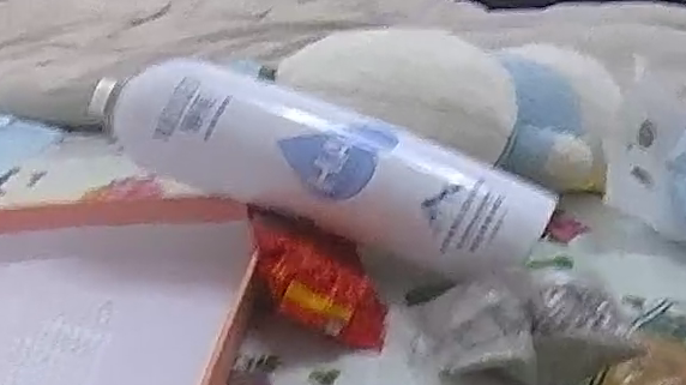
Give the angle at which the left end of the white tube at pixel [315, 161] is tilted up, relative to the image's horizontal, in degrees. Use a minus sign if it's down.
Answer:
21
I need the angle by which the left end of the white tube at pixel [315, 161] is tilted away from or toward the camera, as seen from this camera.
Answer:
away from the camera by 14 degrees
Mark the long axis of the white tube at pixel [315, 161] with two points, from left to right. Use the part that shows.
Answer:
[96, 91] and [530, 254]
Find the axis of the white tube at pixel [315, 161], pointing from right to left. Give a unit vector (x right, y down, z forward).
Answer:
(-0.89, -0.41, 0.19)
